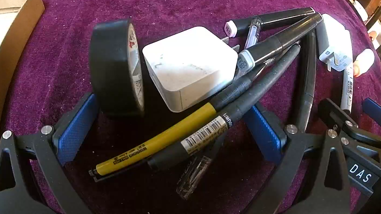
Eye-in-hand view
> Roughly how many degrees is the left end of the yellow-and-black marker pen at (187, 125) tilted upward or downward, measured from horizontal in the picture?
33° downward.
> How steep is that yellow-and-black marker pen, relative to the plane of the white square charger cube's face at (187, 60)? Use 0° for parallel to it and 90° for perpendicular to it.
10°.
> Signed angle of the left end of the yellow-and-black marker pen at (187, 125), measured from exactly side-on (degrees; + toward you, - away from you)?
2
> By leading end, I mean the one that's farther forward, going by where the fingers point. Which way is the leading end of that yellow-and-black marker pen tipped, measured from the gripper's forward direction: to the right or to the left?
To the right.
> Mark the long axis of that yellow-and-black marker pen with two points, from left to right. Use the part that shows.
(93, 174) and (270, 58)
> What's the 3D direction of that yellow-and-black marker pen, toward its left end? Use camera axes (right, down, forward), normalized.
[-0.82, 0.57, -0.10]
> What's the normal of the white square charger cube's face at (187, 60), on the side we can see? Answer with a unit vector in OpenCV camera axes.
[-0.01, -0.47, -0.88]
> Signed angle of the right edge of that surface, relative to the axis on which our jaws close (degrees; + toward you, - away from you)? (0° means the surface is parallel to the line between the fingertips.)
7
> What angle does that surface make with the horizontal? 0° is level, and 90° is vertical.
15°.
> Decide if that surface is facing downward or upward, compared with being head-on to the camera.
Upward.
